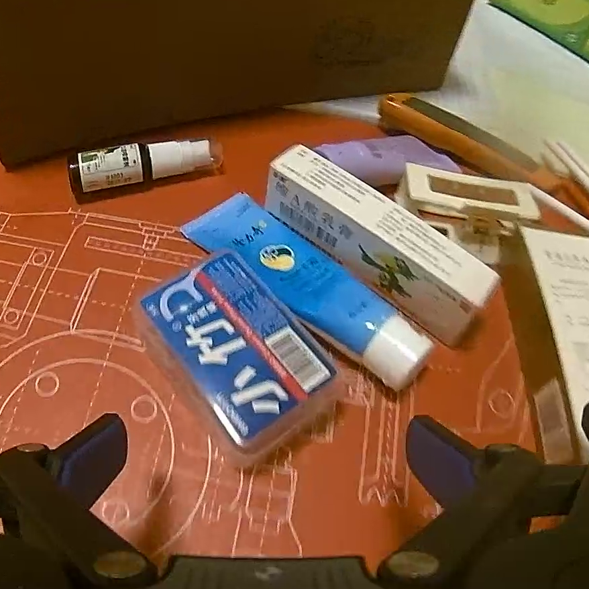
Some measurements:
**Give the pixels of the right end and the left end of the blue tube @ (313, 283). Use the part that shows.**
(417, 373) and (207, 195)

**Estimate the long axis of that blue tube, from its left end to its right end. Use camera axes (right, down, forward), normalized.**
[0.64, 0.56, -0.53]

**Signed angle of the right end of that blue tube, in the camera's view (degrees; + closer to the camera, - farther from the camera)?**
34

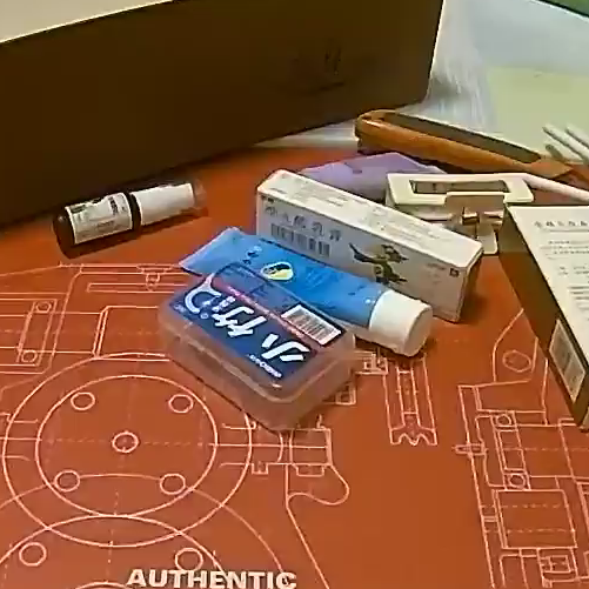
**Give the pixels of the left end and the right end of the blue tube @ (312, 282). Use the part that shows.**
(197, 227) and (426, 338)

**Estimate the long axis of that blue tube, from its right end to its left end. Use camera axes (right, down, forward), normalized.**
[-0.68, -0.35, 0.65]

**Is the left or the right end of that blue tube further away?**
The left end.

